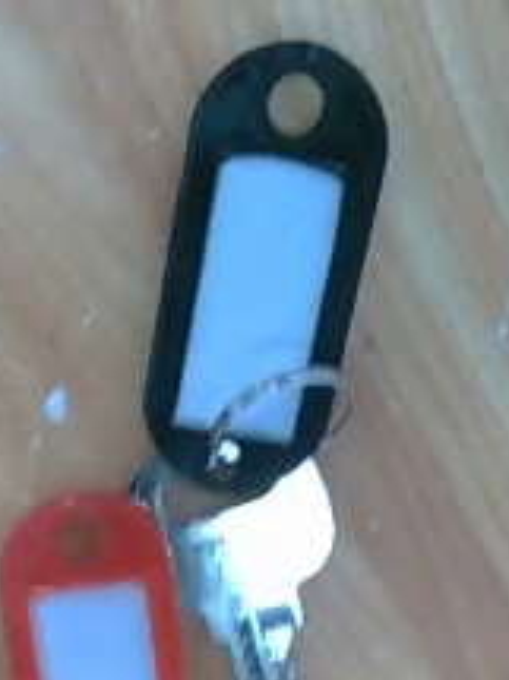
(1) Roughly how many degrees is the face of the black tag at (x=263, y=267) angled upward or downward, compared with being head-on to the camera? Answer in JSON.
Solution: {"direction": "down", "degrees": 1}
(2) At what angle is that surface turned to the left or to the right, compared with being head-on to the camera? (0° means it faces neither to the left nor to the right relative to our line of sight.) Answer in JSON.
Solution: {"direction": "right", "degrees": 8}
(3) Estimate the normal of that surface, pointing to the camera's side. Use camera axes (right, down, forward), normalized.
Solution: x=0.13, y=0.07, z=-0.99
